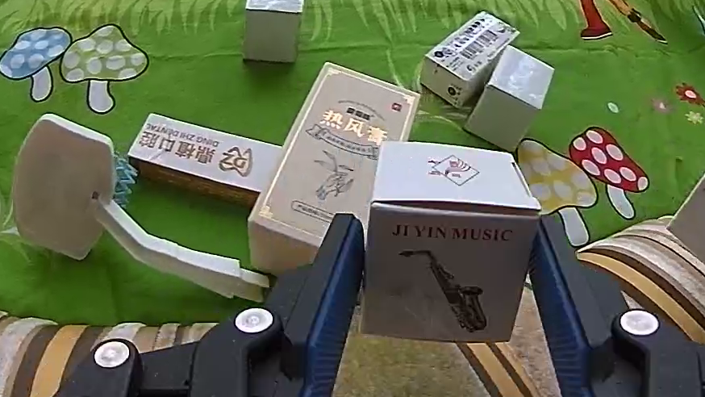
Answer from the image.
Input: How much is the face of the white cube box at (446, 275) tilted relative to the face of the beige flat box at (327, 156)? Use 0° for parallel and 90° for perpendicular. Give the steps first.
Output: Normal (right, down, forward): (-0.12, 0.43, -0.90)
Other normal: (0.16, -0.48, -0.86)
Result: 56°
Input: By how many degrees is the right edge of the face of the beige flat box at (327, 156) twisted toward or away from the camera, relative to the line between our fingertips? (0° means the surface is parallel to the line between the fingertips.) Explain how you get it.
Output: Normal (right, down, forward): (0.16, -0.48, -0.86)
Line between the fingertips: (0.99, 0.02, -0.17)
Result: 17° away
